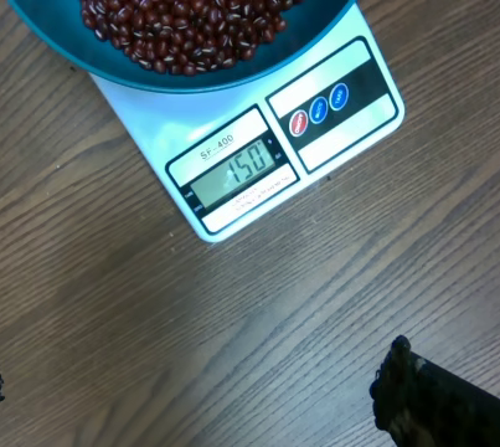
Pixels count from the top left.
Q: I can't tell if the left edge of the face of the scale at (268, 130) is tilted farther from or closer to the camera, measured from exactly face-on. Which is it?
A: closer
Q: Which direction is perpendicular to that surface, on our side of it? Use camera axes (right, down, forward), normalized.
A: (0.21, 0.26, -0.94)
